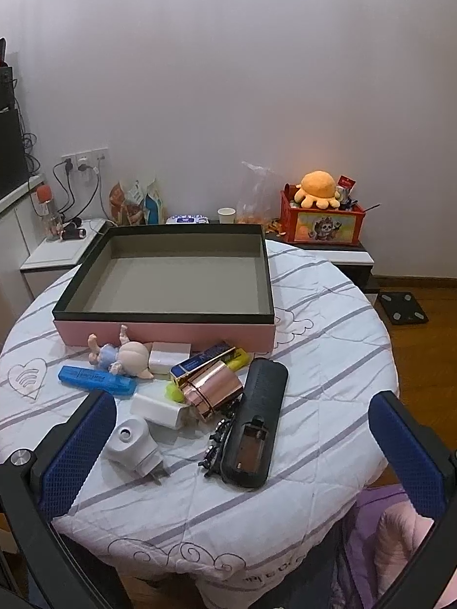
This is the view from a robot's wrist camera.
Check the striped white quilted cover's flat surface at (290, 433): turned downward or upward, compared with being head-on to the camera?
Upward.
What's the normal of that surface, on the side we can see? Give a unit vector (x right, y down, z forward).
[-0.01, -0.76, -0.65]
